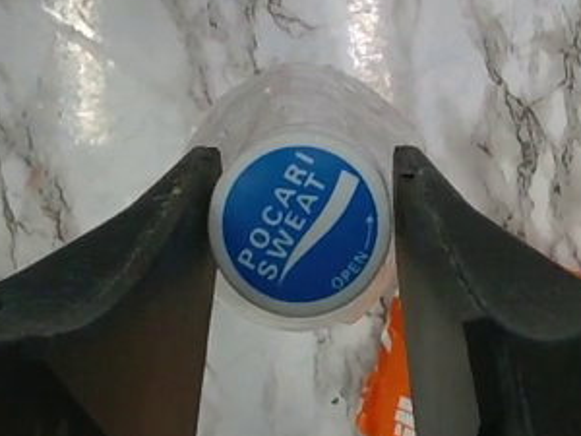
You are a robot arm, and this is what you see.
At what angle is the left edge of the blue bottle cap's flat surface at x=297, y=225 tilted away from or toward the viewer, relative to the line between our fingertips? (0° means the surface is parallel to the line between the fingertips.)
4 degrees toward
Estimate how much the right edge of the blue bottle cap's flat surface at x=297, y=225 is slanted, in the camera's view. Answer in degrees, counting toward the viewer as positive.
-1
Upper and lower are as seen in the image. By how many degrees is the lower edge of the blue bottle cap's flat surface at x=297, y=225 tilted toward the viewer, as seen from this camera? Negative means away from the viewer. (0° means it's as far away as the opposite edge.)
-11
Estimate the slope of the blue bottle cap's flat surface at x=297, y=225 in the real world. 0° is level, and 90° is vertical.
5 degrees
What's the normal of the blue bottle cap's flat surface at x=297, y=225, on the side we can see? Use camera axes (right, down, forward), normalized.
(0.00, 0.17, -0.98)
